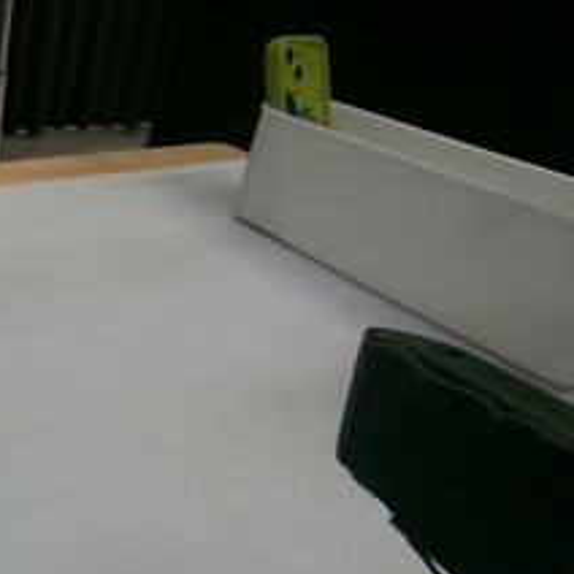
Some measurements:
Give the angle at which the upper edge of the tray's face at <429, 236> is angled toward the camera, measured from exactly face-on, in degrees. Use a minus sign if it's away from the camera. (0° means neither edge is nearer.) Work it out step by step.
Normal (right, down, forward): [-0.55, 0.24, -0.80]
Result: 12
